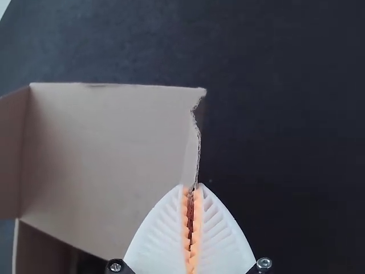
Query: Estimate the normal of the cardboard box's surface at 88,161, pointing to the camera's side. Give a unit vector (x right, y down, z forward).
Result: x=-0.35, y=-0.09, z=-0.93
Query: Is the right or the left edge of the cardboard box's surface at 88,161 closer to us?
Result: right
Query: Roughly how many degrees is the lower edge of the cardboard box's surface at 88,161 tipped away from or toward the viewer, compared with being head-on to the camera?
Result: toward by 2°
